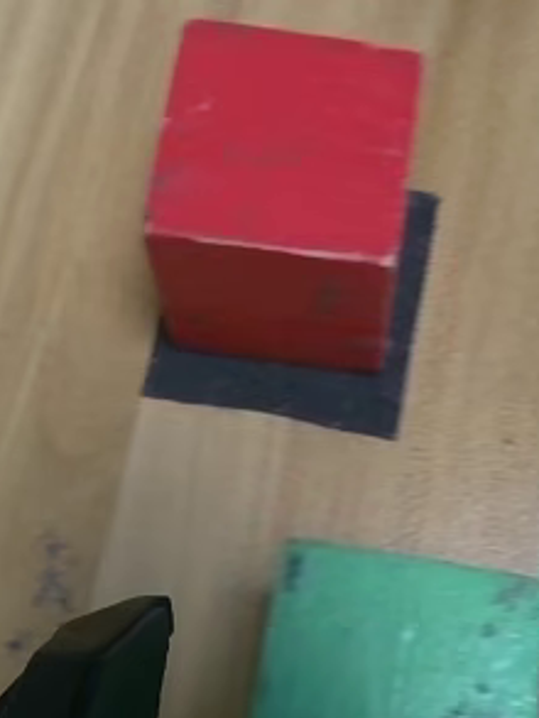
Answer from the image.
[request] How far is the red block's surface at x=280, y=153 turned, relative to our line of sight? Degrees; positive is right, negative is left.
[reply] -5
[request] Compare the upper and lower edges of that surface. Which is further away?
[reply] Upper
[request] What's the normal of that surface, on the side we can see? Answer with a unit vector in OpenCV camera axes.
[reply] (-0.09, -0.41, -0.91)
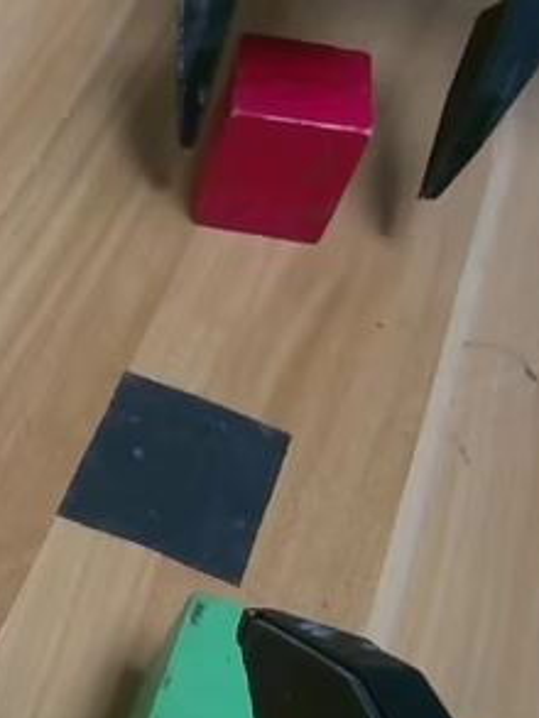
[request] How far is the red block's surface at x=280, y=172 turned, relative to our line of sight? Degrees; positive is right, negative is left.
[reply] 2
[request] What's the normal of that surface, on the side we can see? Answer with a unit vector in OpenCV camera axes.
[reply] (0.01, 0.71, -0.70)
